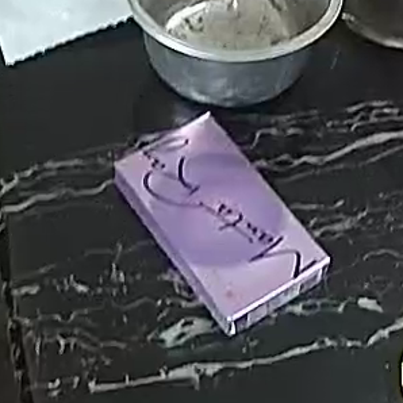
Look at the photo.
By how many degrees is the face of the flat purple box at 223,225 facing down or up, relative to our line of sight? Up by 29 degrees
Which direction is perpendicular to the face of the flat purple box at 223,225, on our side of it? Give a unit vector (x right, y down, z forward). (0.02, -0.51, -0.86)
